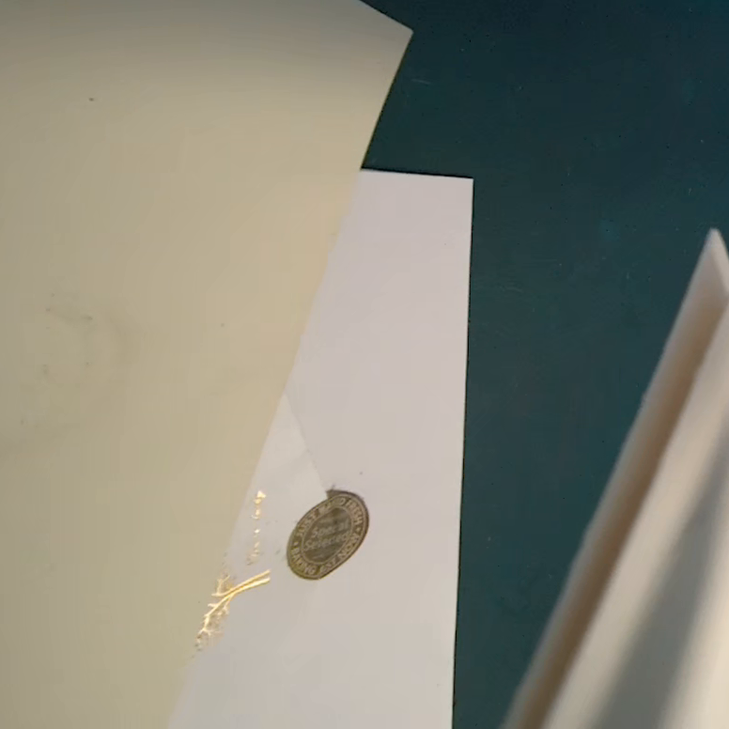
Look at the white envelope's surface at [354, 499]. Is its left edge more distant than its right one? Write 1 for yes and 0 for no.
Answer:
0
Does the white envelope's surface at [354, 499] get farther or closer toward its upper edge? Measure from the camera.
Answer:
closer
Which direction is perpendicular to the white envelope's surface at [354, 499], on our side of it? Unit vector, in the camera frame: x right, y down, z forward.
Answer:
(0.63, 0.17, -0.76)
